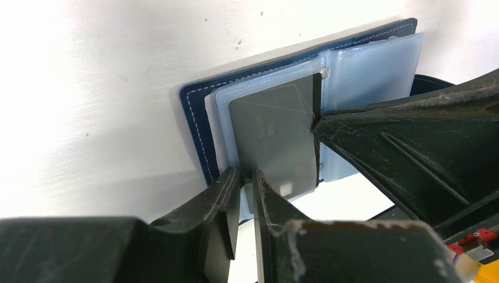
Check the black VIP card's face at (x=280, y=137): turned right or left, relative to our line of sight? right
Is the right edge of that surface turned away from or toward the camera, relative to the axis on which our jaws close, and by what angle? 24° away
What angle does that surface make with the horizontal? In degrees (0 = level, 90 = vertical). 4°
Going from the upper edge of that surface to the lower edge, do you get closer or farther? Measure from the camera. farther
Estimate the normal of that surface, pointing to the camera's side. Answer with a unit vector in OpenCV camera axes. (0.39, 0.44, -0.81)
